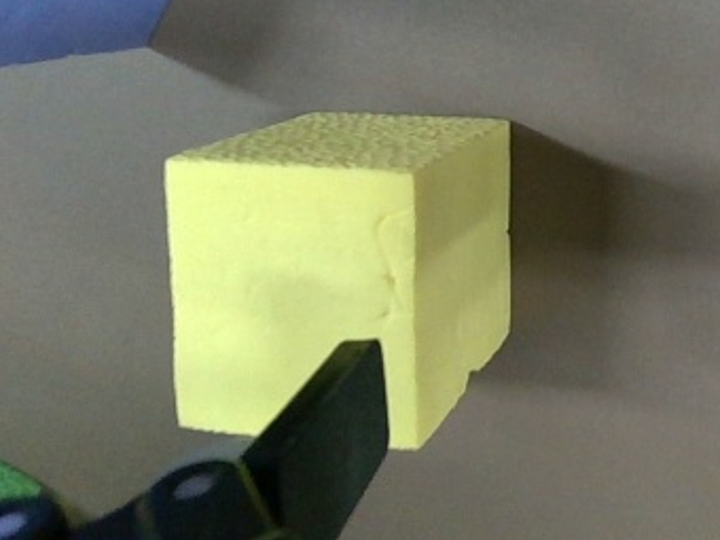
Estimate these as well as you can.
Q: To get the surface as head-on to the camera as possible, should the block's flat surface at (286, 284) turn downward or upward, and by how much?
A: turn it 22 degrees upward
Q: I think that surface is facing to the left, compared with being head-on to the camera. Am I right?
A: yes
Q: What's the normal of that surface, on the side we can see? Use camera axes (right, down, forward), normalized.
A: [-0.47, 0.32, -0.82]
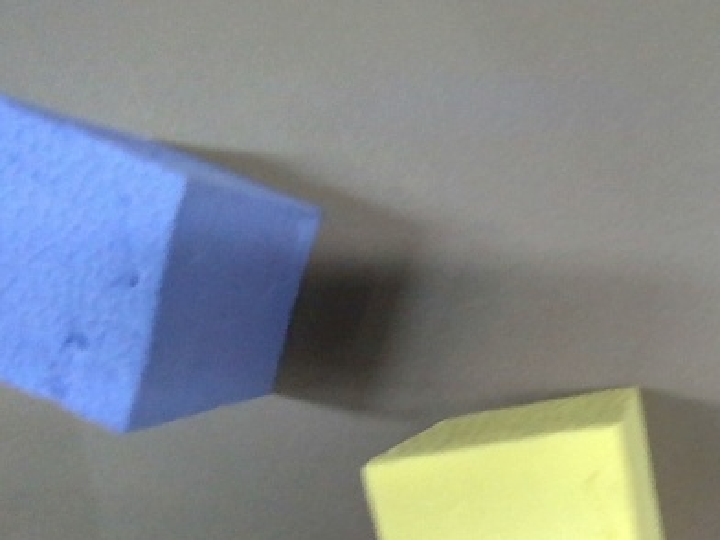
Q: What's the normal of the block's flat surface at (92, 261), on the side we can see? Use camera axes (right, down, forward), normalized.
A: [-0.41, -0.01, -0.91]
